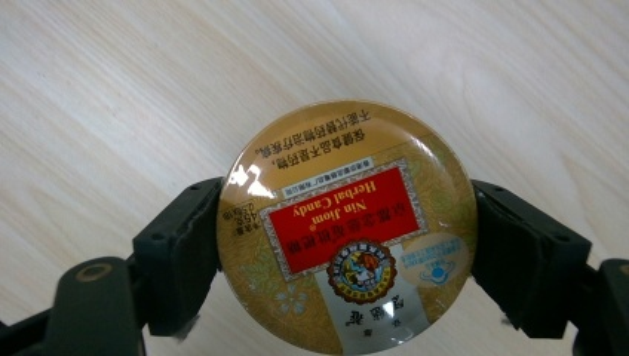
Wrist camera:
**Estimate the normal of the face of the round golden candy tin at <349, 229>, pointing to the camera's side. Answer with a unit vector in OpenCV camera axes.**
[0.02, 0.08, -1.00]

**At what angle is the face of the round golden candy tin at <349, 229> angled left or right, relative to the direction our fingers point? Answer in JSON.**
{"direction": "right", "degrees": 1}

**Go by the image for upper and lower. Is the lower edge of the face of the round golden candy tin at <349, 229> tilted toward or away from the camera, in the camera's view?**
Away

